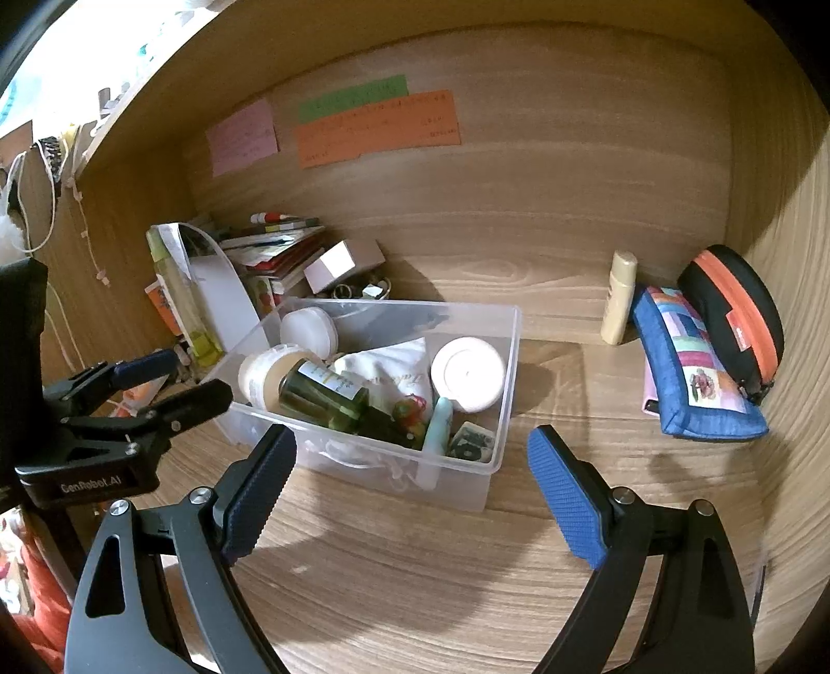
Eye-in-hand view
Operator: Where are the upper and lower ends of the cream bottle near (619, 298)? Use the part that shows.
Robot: (625, 251) and (610, 344)
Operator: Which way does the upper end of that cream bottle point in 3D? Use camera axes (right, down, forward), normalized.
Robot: (-0.16, -0.81, -0.56)
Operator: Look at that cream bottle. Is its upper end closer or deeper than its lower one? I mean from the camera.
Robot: Closer
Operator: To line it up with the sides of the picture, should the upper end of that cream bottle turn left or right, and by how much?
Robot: Turn it left by 10°
